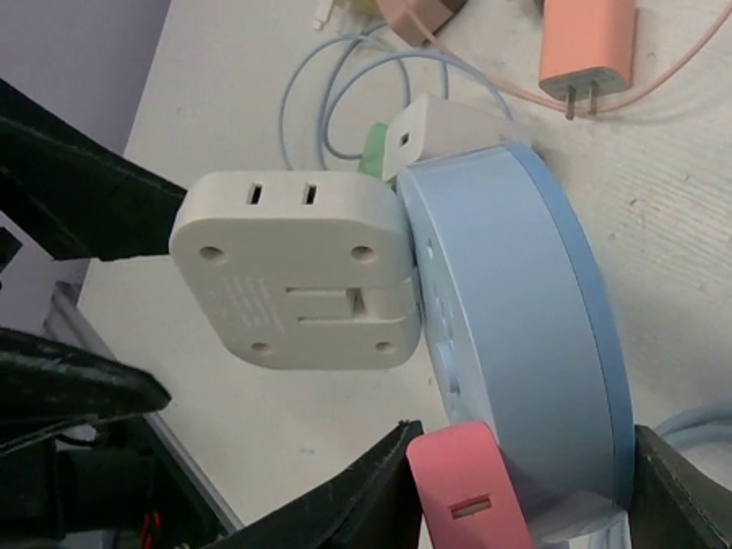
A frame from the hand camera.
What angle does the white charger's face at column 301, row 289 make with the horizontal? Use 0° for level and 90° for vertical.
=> 64 deg
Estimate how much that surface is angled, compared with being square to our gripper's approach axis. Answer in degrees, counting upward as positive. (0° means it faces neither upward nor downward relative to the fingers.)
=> -2
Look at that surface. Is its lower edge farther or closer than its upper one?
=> Farther
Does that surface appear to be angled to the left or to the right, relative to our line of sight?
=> Left
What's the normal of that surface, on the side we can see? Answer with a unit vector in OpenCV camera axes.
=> [-0.16, 0.70, -0.69]
